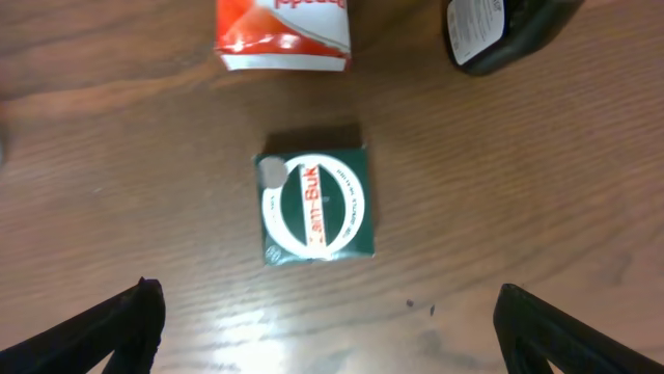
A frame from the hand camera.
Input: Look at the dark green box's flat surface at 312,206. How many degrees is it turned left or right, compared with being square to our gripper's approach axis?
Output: 1 deg right
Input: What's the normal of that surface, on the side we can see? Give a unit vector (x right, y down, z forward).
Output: [0.02, -0.04, -1.00]
